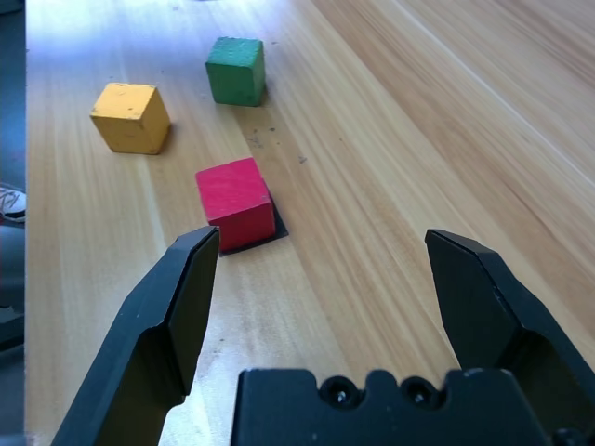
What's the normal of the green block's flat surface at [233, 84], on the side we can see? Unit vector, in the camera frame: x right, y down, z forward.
[-0.15, 0.82, -0.55]

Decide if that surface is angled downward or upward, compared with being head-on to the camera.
Down

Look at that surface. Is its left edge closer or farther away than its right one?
Farther away

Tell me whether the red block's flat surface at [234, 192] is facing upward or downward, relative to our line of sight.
Up

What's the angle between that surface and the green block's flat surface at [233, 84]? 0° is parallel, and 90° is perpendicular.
89 degrees

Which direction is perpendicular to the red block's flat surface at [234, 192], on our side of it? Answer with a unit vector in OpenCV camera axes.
[-0.03, -0.54, -0.84]

